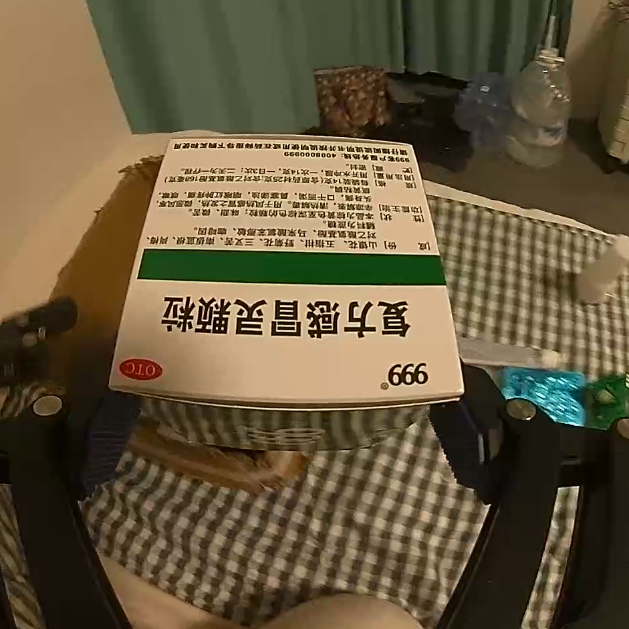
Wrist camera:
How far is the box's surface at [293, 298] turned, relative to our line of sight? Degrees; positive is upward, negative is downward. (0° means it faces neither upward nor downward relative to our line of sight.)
26

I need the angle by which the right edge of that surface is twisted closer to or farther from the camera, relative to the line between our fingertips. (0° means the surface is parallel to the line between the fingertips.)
0°

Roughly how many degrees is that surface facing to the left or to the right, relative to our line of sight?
2° right

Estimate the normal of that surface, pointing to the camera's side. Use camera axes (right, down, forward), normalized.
(0.07, -0.40, -0.92)

